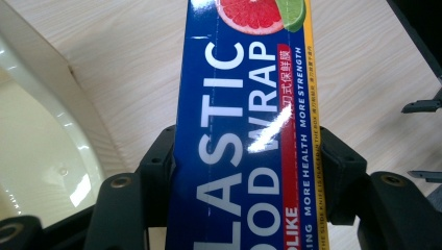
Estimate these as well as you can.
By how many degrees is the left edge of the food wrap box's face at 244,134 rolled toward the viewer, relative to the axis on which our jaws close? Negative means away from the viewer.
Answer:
2
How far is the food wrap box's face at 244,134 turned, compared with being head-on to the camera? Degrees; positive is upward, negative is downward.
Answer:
12
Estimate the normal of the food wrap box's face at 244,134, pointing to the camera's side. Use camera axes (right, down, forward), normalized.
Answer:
[0.03, -0.25, -0.97]
